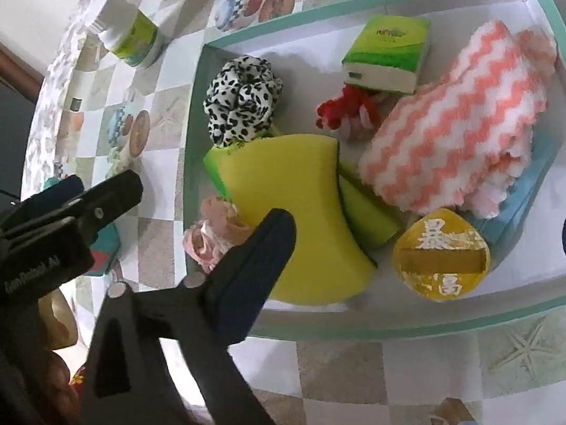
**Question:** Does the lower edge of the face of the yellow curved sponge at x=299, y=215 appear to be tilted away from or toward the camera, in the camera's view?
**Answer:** away

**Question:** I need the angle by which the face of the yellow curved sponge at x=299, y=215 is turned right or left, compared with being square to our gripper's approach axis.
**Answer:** 4° left

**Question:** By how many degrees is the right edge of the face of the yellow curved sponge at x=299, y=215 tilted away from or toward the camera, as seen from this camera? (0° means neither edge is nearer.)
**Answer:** 27° toward

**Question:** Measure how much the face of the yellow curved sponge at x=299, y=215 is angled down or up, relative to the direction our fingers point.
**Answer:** 18° up

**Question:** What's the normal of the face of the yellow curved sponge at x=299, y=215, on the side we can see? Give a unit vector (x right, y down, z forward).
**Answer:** (-0.48, 0.23, -0.84)

